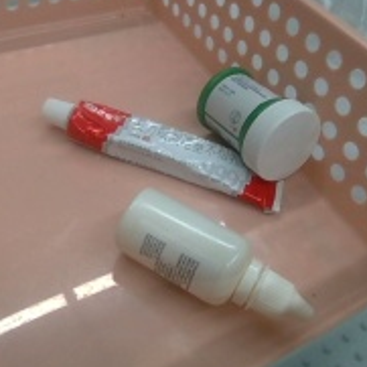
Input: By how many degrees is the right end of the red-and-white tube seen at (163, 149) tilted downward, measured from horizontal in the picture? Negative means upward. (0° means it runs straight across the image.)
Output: 20
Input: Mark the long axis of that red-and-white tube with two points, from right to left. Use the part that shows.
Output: (284, 194) and (43, 105)
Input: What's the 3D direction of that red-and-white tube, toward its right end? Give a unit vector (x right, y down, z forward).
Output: (0.94, 0.35, -0.05)
